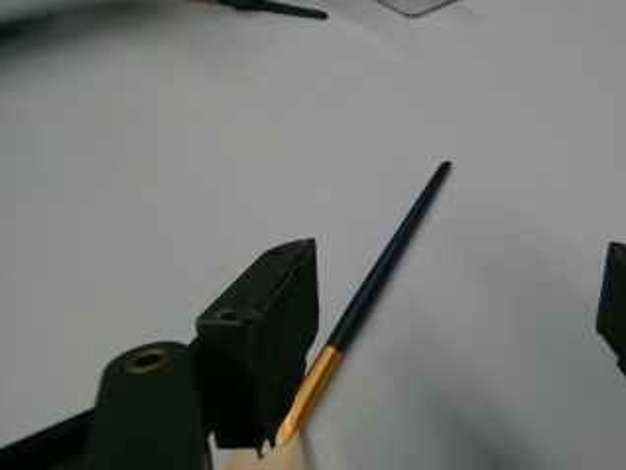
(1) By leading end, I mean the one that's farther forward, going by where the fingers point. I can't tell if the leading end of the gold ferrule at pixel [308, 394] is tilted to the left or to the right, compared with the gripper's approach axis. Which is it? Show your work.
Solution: Ends: upper [333, 347]; lower [281, 445]
Axis, lower to upper (right, down, forward): x=0.49, y=-0.76, z=0.43
Fingers: x=0.22, y=-0.31, z=0.93
Result: right
